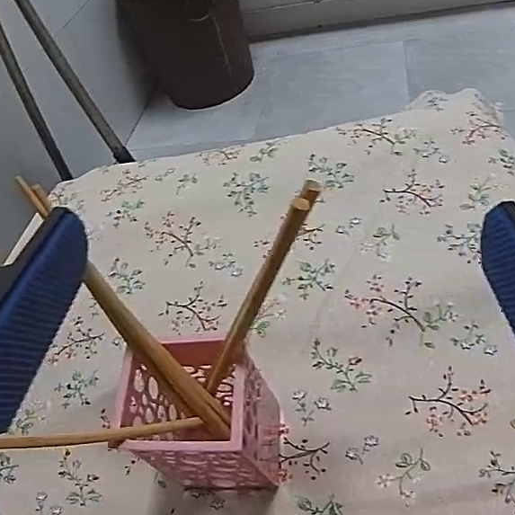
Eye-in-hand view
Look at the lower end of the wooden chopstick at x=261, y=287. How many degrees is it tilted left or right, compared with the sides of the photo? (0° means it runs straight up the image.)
left by 26 degrees
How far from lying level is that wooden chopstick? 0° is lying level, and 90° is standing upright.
56 degrees
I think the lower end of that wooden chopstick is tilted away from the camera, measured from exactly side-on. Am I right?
yes
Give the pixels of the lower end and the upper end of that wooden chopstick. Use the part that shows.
x=208, y=392 and x=312, y=180
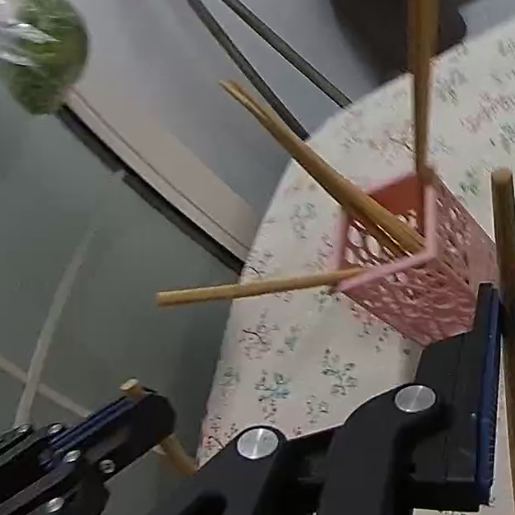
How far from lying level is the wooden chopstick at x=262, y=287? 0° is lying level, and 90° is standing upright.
53 degrees
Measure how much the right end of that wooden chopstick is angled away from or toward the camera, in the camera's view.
away from the camera by 23 degrees
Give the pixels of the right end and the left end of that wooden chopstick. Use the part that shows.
x=369, y=272 and x=155, y=299
